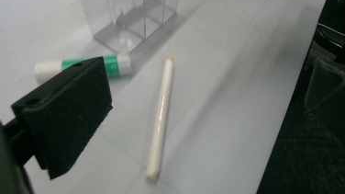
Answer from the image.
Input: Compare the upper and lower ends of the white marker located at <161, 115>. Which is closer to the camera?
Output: lower
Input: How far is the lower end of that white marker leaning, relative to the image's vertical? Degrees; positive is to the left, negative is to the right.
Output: 9
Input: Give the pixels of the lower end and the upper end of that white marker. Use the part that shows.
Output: <151, 179> and <170, 57>
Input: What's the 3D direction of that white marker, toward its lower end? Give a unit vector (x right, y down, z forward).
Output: [-0.11, 0.87, -0.49]
